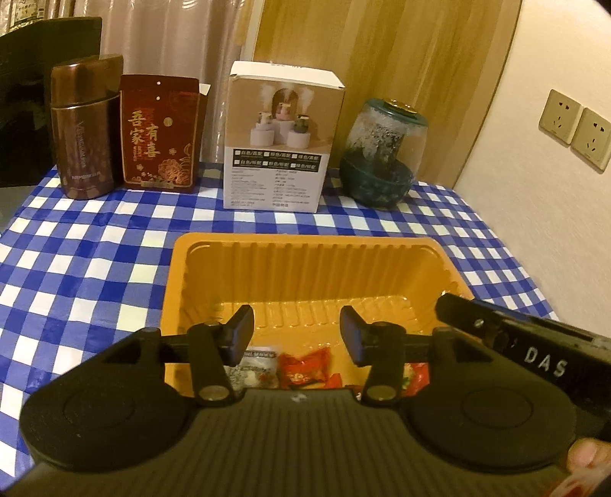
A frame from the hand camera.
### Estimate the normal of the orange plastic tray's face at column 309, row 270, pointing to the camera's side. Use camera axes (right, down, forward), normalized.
(0.23, 0.47, -0.85)

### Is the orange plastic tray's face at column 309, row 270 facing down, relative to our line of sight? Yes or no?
Yes.

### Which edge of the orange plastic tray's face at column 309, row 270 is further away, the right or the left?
The right edge.

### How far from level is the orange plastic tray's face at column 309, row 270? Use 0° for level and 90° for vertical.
74 degrees.

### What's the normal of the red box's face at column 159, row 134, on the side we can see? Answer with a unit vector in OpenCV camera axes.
(0.18, 0.68, -0.71)

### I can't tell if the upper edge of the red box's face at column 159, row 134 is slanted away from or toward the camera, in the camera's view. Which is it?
Toward the camera.

